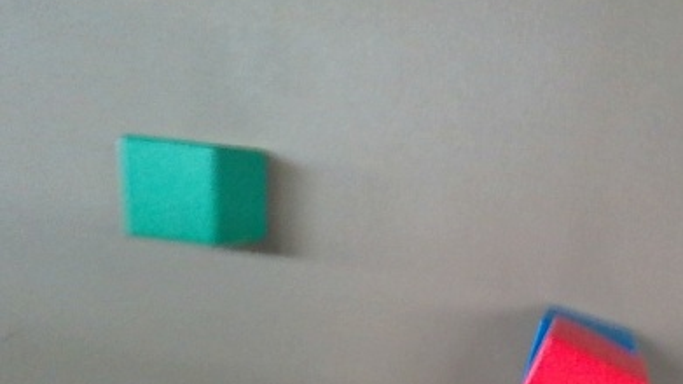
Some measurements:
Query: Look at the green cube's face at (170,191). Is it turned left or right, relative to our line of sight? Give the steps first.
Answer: Normal (right, down, forward): [-0.36, 0.05, -0.93]
Result: Left.
